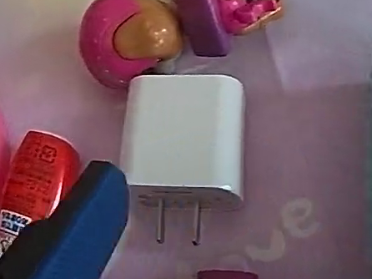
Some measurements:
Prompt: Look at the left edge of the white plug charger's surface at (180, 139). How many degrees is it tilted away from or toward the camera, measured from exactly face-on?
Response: Away by 11 degrees

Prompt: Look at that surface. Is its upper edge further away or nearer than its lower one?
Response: Further away

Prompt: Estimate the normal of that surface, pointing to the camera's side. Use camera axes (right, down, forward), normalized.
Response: x=-0.16, y=-0.39, z=-0.90

